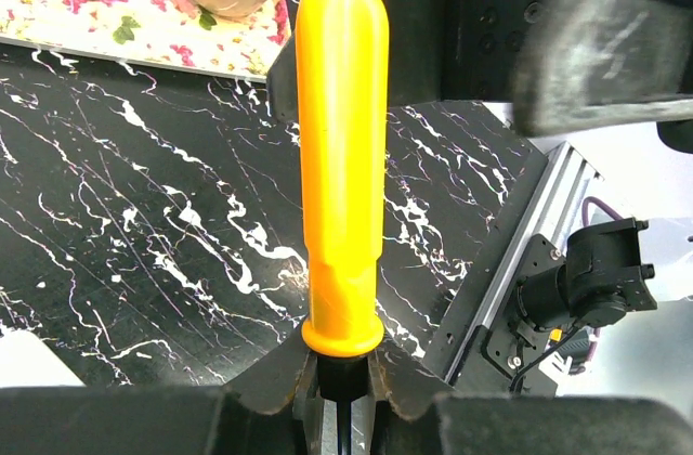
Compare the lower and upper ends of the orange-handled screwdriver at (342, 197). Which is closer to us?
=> Upper
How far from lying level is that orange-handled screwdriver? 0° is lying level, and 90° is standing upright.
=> 41°
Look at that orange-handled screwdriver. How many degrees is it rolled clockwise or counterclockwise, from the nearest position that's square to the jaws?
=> 0°
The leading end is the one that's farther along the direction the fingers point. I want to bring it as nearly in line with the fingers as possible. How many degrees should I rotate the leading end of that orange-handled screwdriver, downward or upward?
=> Turn it down by 65°
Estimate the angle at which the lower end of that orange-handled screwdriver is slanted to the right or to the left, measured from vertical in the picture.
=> 0°
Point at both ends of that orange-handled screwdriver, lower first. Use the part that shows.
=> (341, 372) and (344, 0)
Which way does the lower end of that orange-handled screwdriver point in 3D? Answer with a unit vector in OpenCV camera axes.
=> [-0.01, 0.94, 0.34]
